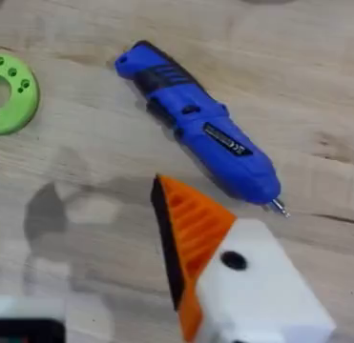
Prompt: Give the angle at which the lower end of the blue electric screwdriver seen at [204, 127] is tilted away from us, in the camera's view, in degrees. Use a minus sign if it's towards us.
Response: -4

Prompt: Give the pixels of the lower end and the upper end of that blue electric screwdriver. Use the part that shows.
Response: [284, 218] and [132, 45]

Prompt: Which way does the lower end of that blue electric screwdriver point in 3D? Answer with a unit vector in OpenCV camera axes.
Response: x=0.62, y=0.79, z=-0.02

